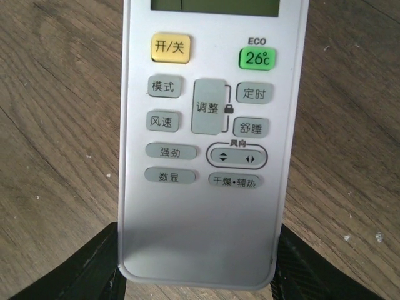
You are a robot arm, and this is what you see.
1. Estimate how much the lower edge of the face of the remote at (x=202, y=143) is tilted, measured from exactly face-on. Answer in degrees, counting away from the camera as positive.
6
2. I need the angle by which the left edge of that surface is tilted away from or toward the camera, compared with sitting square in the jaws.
0°.
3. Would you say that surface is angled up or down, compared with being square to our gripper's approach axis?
Up.
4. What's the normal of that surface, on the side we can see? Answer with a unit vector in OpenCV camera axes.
[-0.01, 0.13, -0.99]
